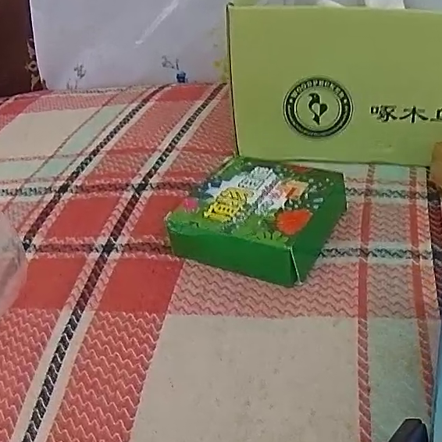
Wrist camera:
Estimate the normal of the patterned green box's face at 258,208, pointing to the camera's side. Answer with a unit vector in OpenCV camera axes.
[-0.14, -0.81, -0.57]

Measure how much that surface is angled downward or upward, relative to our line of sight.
56 degrees up

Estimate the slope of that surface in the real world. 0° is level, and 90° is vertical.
1 degree

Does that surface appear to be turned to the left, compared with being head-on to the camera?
yes

